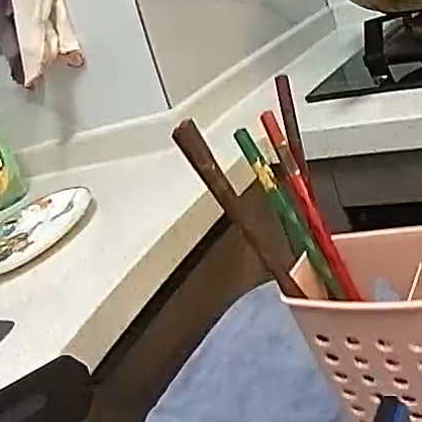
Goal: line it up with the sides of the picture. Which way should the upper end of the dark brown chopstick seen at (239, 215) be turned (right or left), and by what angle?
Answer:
Turn it 35° right
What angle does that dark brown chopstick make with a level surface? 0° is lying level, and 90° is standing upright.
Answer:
78°
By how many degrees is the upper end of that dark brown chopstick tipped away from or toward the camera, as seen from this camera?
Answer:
21° toward
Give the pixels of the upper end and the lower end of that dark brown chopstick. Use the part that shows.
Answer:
(178, 123) and (303, 305)
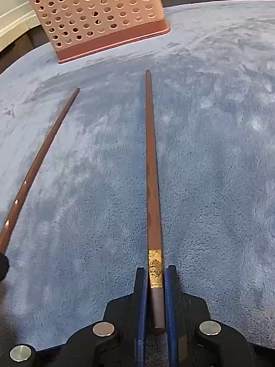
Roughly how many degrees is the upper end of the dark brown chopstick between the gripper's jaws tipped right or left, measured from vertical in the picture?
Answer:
2° left
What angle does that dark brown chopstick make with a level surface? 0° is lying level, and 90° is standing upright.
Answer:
1°
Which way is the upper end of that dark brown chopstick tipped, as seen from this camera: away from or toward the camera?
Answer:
Away
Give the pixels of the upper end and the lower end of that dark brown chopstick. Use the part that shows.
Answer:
(148, 70) and (158, 333)
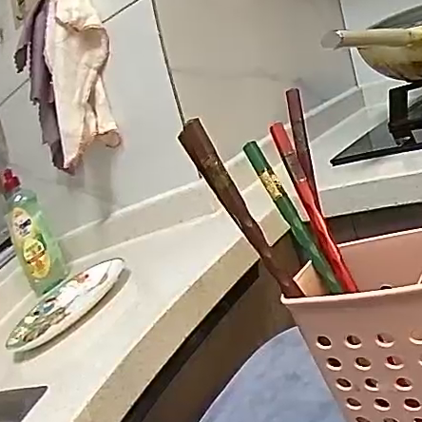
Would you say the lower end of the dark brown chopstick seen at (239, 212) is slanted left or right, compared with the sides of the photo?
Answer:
Right
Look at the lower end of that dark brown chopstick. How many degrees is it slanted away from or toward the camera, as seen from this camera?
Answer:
10° away
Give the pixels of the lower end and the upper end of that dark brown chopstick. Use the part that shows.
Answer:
(297, 301) and (185, 122)
